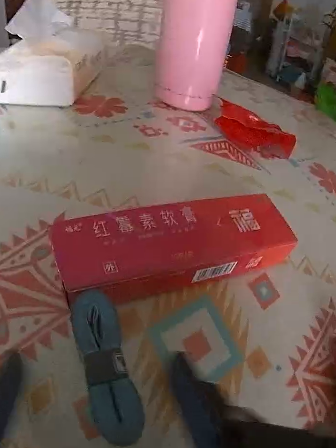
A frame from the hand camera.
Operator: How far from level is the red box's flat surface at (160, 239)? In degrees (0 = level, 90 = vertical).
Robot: 2 degrees.
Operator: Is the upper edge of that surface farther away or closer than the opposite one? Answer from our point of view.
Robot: Farther away.
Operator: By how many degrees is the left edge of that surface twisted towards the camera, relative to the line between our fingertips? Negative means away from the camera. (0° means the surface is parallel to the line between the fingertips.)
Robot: 0
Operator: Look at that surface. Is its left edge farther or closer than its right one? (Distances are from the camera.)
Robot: Closer.
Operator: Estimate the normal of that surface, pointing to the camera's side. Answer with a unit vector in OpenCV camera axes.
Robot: (0.21, -0.63, -0.74)
